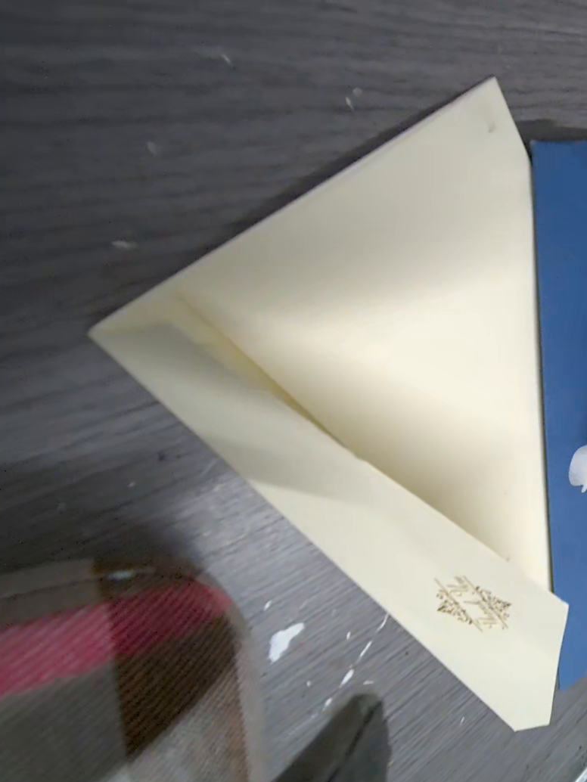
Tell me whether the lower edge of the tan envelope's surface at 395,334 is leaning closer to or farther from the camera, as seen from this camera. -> farther
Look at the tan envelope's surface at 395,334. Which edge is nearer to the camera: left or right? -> left
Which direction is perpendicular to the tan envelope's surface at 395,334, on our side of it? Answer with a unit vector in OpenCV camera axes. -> [0.35, 0.24, -0.91]
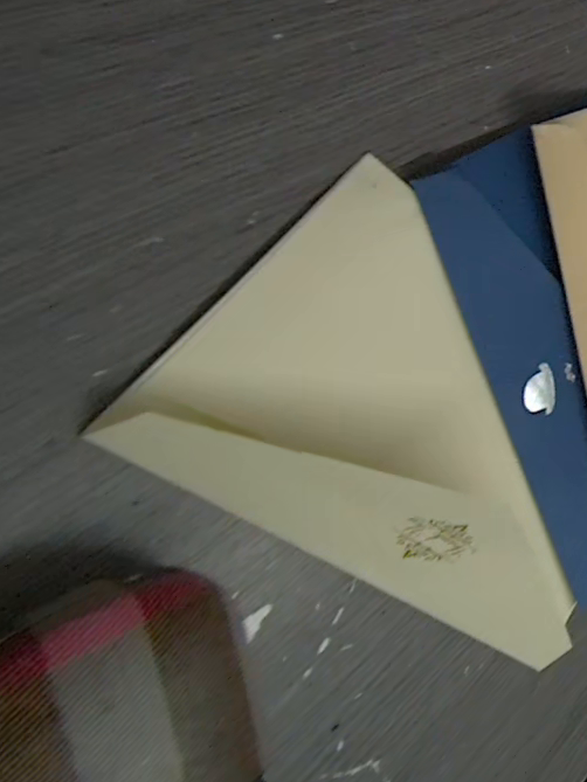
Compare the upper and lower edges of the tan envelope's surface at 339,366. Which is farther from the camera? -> lower
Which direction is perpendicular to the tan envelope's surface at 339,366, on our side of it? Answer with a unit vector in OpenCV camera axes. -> [0.49, 0.14, -0.86]
